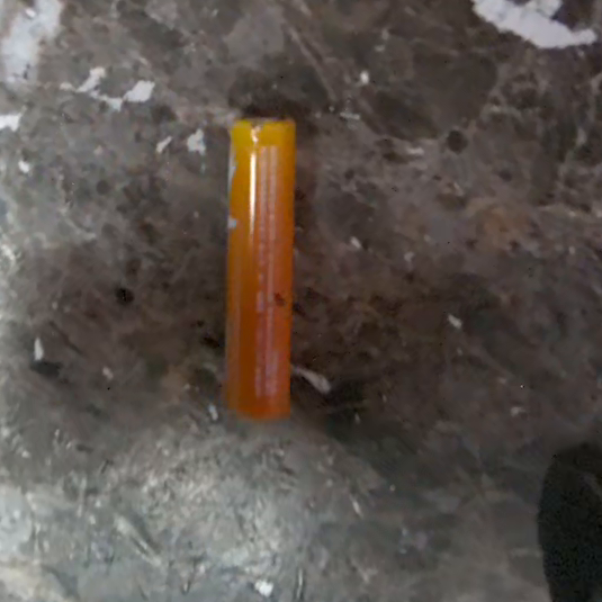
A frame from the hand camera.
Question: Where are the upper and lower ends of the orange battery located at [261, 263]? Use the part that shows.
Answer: [268, 120] and [253, 418]

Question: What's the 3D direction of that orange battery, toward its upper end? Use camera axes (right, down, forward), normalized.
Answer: x=0.07, y=-0.96, z=-0.27

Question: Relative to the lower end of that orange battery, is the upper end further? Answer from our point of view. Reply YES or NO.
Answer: NO

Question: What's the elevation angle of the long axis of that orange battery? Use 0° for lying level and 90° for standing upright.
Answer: 2 deg

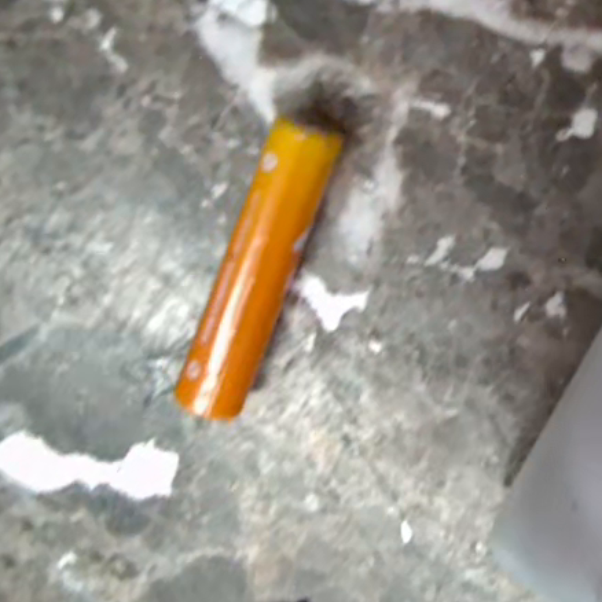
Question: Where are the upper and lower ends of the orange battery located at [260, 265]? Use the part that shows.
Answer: [314, 123] and [202, 418]

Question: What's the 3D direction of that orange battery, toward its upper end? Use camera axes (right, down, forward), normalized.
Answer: x=0.33, y=-0.87, z=-0.37

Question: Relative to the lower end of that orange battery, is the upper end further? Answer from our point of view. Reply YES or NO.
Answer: NO

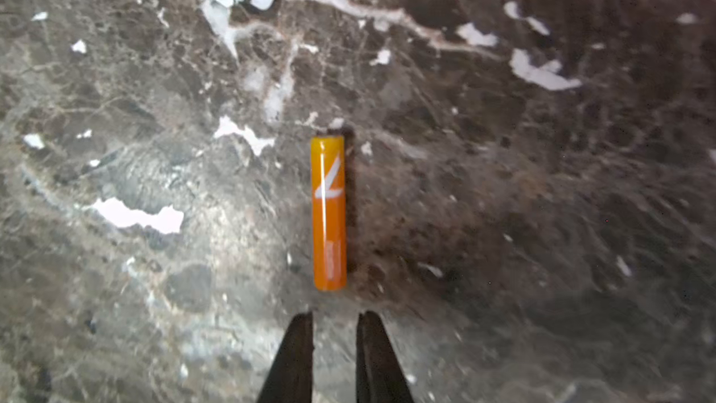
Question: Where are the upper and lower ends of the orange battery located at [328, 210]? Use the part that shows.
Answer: [325, 136] and [331, 290]

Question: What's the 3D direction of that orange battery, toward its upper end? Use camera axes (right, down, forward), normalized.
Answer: x=-0.02, y=-0.97, z=-0.26

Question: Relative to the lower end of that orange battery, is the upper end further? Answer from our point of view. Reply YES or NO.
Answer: NO

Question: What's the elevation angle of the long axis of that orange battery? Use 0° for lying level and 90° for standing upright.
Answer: 0 deg

